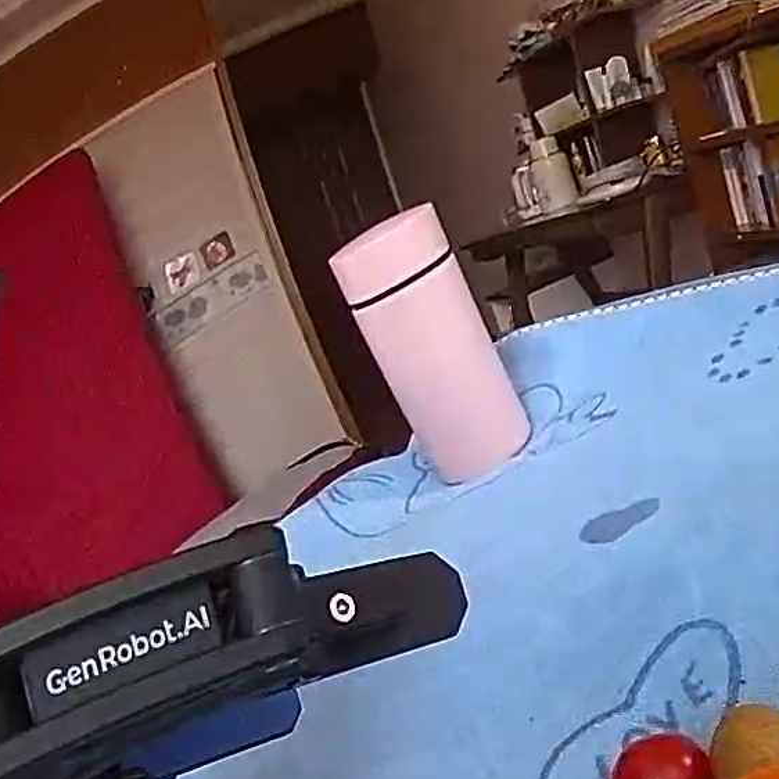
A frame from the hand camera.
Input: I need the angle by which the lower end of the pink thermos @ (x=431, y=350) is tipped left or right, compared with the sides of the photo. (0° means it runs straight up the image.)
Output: 24 degrees right
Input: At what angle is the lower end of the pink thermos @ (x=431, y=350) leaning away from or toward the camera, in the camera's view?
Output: 15 degrees away
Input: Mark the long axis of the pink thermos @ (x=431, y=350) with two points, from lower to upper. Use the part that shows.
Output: (x=491, y=475) and (x=378, y=223)
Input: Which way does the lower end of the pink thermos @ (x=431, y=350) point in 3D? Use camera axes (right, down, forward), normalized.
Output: (0.47, 0.84, 0.27)
